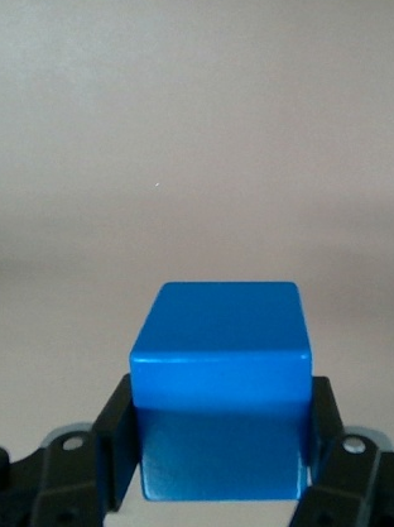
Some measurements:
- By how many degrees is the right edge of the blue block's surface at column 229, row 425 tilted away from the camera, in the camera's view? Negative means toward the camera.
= -5
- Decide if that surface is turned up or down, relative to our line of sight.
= Down
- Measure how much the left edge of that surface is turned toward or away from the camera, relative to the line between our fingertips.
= 1 degree away from the camera
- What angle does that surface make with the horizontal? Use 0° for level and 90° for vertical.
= 1 degree
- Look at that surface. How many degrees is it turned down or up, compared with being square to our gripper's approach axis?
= 6 degrees down
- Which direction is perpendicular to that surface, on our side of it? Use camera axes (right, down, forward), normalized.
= [-0.14, 0.30, -0.94]
